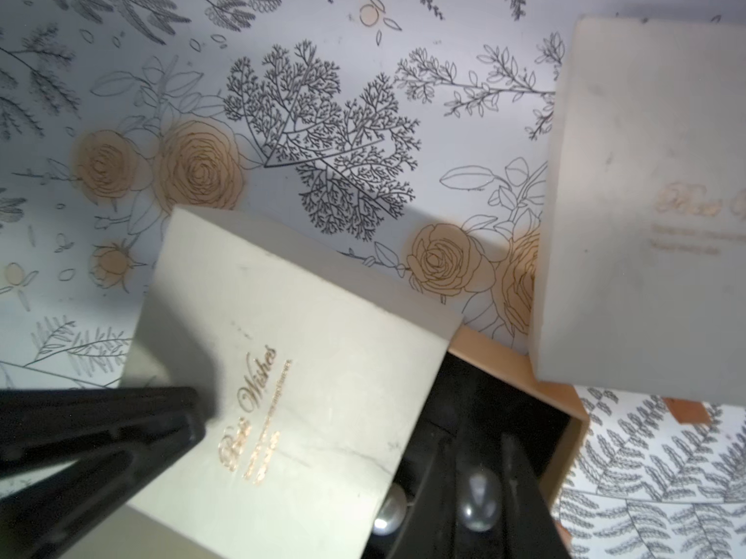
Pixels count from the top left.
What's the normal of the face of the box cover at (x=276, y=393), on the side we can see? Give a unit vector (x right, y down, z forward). x=-0.37, y=0.09, z=-0.93
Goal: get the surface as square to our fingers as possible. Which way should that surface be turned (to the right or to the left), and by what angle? Turn it right by 4 deg.
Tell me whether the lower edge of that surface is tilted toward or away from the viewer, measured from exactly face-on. Away.
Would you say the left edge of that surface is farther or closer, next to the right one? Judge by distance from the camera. Farther.
